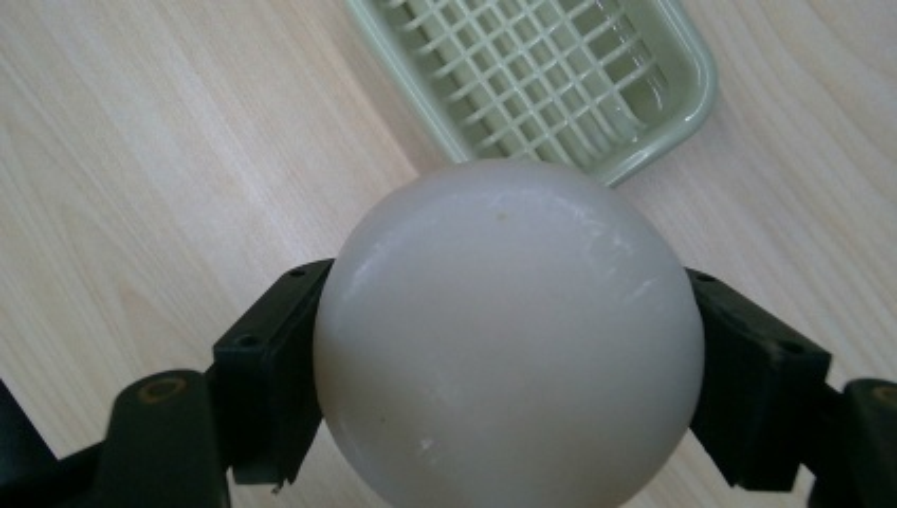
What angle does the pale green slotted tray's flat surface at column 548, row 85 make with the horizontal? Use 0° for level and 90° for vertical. 5 degrees
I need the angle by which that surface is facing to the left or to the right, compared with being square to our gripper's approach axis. left by 7 degrees
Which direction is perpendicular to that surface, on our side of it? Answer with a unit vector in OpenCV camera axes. [-0.11, 0.14, -0.98]
